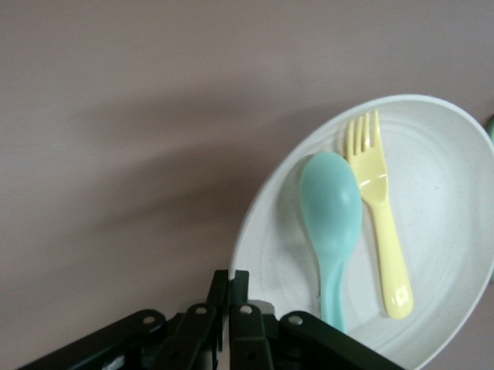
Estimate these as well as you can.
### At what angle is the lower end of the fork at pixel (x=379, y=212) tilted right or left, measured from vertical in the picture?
14° right

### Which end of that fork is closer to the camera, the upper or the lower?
Upper

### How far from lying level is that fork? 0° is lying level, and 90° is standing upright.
0°

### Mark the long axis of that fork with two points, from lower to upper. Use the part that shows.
(x=406, y=318) and (x=355, y=116)

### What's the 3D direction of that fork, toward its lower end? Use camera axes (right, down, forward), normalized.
(0.36, 0.89, 0.28)

